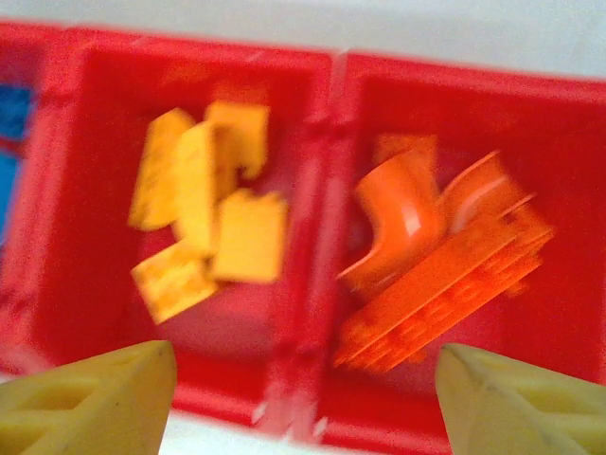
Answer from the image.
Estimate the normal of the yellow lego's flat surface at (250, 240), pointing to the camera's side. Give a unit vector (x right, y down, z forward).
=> [-0.08, -0.14, -0.99]
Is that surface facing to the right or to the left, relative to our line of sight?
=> left
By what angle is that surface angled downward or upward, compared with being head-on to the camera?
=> up by 6 degrees
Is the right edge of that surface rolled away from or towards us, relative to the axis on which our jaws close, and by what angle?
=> towards by 4 degrees
